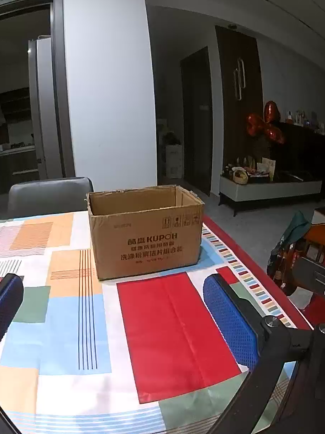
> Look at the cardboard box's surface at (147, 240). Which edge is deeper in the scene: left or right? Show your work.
Normal (right, down, forward): (0.33, 0.41, -0.85)
Result: Right.
